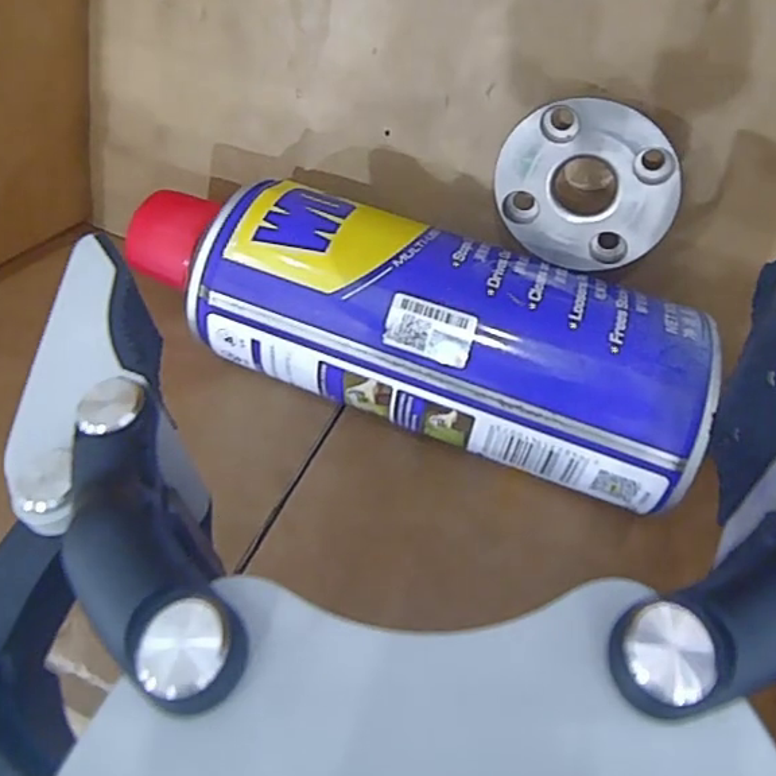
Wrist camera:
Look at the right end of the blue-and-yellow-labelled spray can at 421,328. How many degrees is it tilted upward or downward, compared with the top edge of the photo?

down by 21°

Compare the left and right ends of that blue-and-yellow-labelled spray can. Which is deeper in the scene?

left

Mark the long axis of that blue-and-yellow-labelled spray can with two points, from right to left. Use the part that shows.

709,435 and 132,219

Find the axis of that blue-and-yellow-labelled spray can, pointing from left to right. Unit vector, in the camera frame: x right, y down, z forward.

[0.92, 0.36, -0.16]

